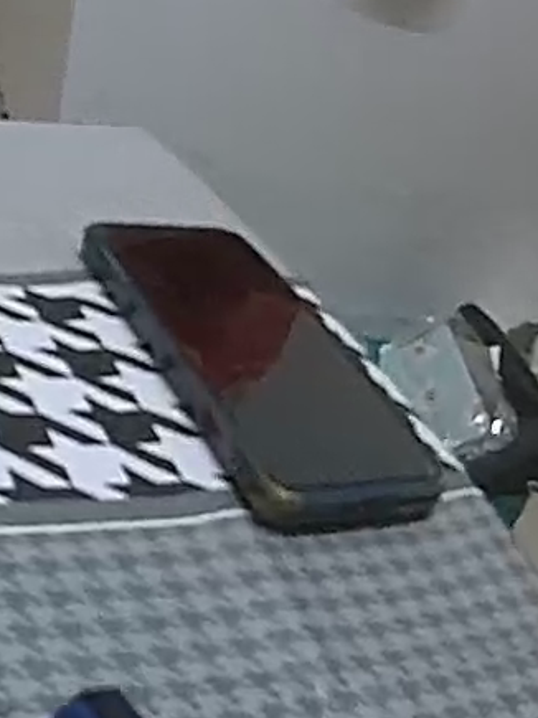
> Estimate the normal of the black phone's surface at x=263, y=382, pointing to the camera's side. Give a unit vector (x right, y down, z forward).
[0.31, -0.82, -0.48]
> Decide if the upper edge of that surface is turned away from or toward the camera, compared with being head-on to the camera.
Away from the camera
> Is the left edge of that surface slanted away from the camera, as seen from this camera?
No
